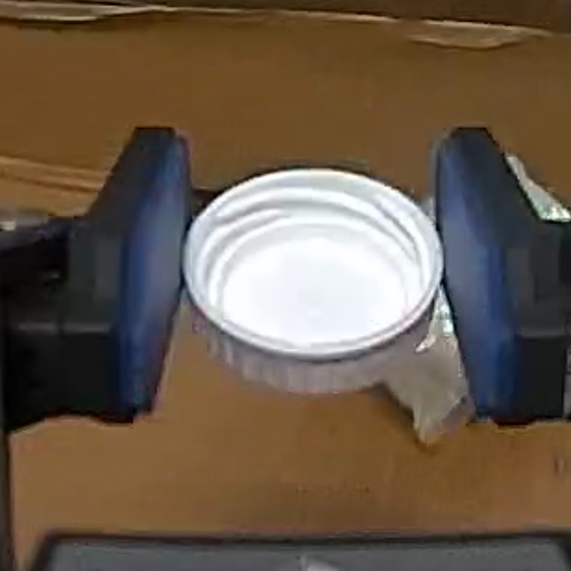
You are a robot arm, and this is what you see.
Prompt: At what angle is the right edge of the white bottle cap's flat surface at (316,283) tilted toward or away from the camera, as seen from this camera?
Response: 5° away

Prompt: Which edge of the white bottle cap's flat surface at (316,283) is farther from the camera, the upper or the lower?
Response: Upper

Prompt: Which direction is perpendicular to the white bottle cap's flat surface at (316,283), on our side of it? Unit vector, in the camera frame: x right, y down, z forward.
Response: x=0.05, y=-0.46, z=-0.88

